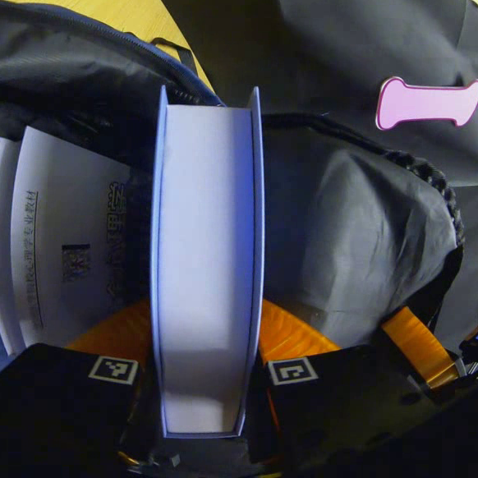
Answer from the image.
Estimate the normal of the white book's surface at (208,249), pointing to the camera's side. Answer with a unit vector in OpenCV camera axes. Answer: (0.14, 0.06, -0.99)
